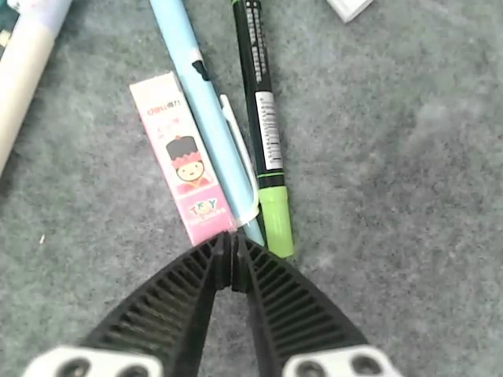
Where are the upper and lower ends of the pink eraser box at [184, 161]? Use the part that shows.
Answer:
[150, 78] and [215, 238]
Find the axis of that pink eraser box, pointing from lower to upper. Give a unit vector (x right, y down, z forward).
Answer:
x=-0.38, y=-0.93, z=0.02
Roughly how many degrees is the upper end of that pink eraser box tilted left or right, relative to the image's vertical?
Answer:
22° left
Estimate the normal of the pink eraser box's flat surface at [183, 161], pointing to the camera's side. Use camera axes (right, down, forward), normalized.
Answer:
x=0.11, y=-0.06, z=-0.99
